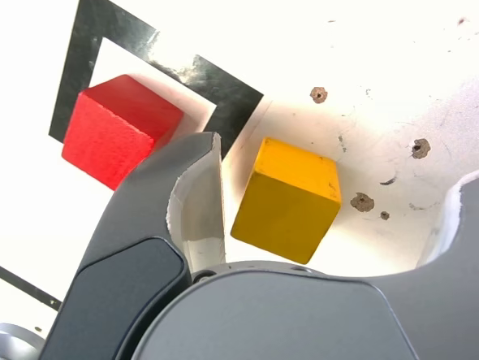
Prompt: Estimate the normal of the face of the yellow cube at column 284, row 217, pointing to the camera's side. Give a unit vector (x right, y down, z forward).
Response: [-0.18, 0.47, -0.86]

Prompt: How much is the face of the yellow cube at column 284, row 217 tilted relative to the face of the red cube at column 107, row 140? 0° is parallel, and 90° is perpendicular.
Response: 1 deg

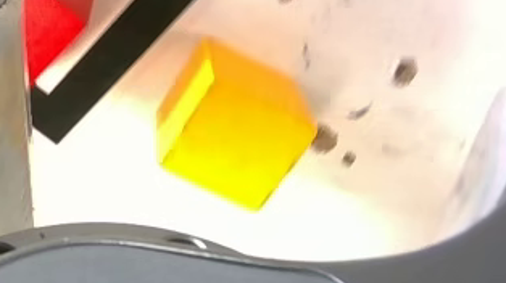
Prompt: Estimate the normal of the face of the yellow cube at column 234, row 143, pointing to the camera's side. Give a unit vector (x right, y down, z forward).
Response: [0.14, 0.47, -0.87]

